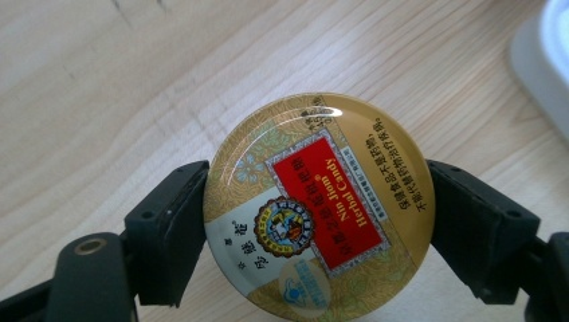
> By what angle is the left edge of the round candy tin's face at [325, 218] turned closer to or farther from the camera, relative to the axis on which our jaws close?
Farther from the camera by 2 degrees.
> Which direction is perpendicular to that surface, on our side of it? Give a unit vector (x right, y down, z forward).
x=-0.03, y=0.03, z=-1.00
